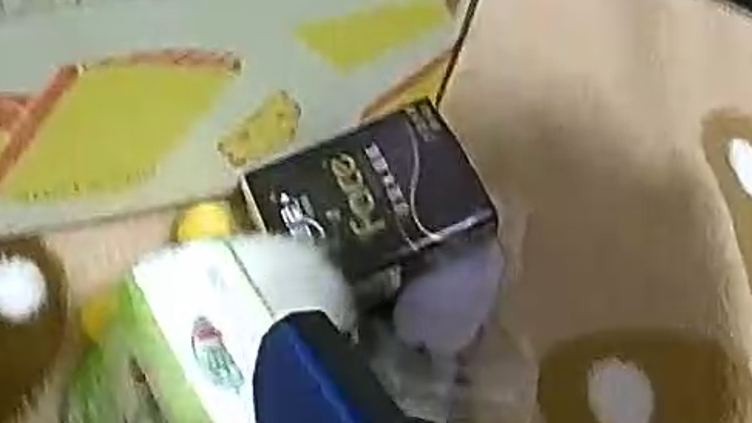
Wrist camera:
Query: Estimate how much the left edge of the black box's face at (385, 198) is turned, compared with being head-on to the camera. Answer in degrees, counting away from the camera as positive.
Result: -2
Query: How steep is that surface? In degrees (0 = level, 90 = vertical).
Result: 18°
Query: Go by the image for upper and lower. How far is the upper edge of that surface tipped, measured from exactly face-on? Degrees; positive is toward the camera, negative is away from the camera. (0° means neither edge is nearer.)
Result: -27
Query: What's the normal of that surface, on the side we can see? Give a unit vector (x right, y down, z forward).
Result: x=0.02, y=-0.44, z=-0.90
